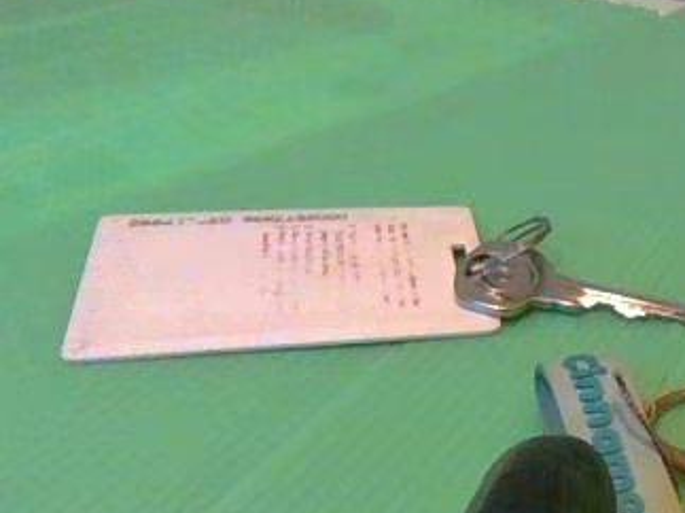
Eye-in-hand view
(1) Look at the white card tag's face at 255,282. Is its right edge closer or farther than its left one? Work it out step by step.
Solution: Normal (right, down, forward): [-0.13, -0.86, -0.50]
Result: closer
